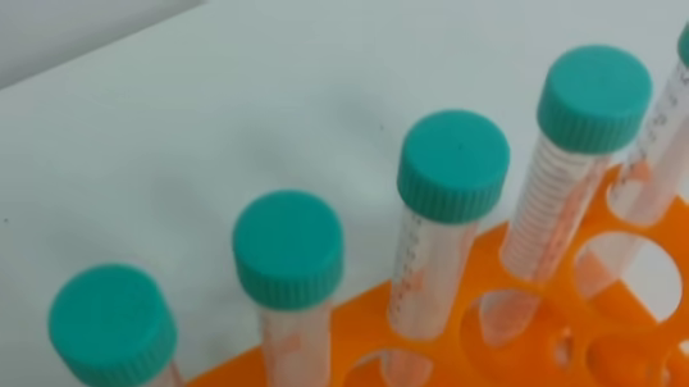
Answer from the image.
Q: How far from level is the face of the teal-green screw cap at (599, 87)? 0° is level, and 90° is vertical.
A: 7°
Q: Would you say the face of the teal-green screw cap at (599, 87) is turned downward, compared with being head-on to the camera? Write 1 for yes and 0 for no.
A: 0
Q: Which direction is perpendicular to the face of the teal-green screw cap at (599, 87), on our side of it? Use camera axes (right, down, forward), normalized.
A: [-0.04, -0.57, -0.82]
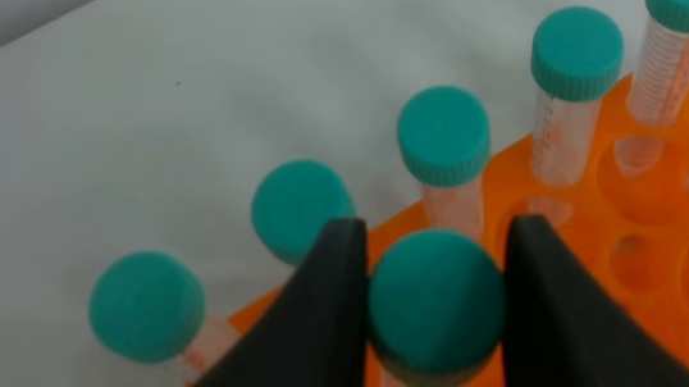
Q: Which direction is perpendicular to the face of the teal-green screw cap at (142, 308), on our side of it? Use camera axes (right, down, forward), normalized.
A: [-0.15, -0.43, -0.89]
